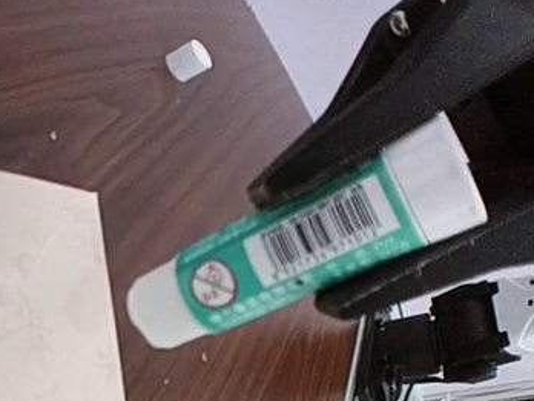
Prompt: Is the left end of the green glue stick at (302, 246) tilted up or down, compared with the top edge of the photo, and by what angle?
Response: Down by 24°.

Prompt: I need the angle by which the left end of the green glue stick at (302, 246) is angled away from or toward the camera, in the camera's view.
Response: Away by 19°.

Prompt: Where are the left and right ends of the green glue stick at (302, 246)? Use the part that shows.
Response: (133, 322) and (474, 170)

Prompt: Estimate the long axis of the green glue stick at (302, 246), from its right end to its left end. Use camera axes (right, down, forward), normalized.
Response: [-0.84, 0.44, 0.31]

